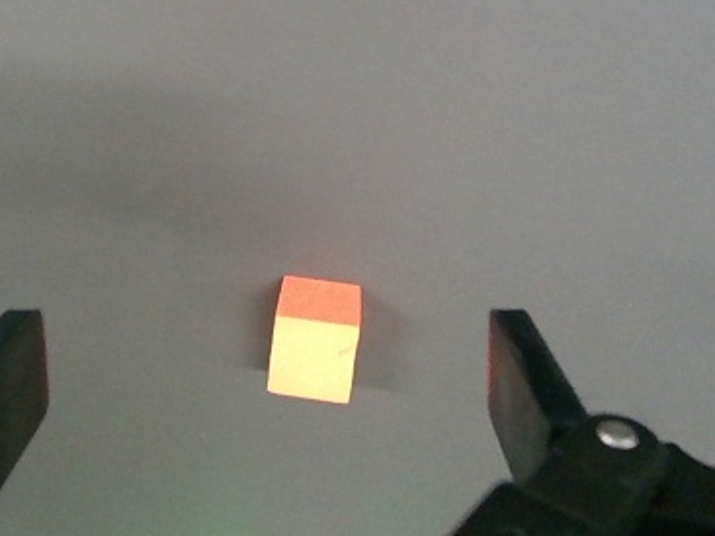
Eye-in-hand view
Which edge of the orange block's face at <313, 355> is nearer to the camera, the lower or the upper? Upper.
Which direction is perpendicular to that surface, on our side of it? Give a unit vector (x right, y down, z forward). x=0.02, y=0.45, z=-0.89
